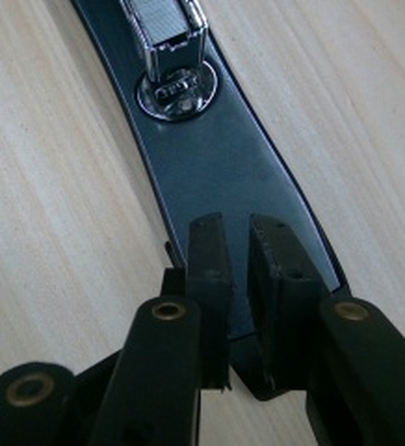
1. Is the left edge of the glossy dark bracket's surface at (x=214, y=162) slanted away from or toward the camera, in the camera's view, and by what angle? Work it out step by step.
Normal (right, down, forward): (0.02, -0.11, -0.99)
Result: Toward by 3 deg.
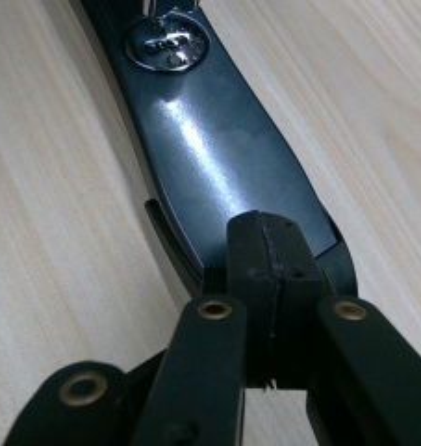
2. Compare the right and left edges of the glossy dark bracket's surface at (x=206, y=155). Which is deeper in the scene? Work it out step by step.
Normal (right, down, forward): (0.18, -0.31, -0.93)
Result: Right.
